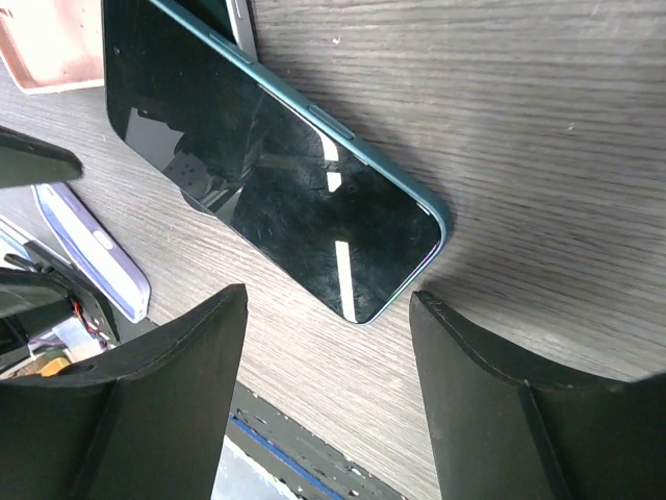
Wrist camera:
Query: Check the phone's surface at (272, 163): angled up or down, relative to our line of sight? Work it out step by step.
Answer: Normal (right, down, forward): x=-0.51, y=0.54, z=-0.67
Result: Down.
